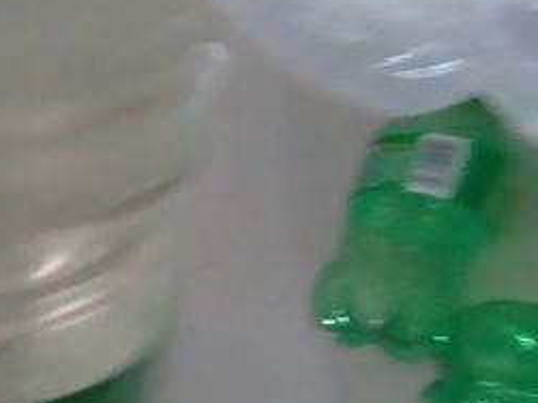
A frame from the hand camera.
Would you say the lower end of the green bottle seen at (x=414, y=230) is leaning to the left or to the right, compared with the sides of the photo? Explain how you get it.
Ends: lower (x=364, y=350); upper (x=468, y=101)
Result: Left

